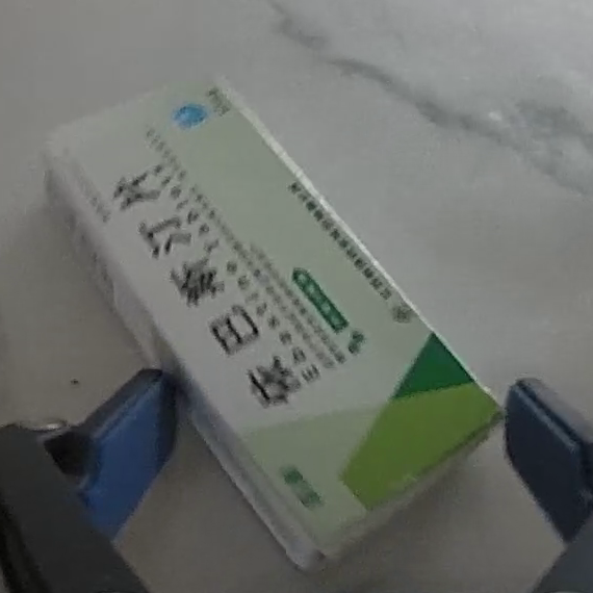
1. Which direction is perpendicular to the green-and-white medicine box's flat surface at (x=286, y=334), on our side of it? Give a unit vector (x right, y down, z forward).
[0.02, -0.53, -0.85]
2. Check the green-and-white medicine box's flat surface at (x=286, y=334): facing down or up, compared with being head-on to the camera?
up
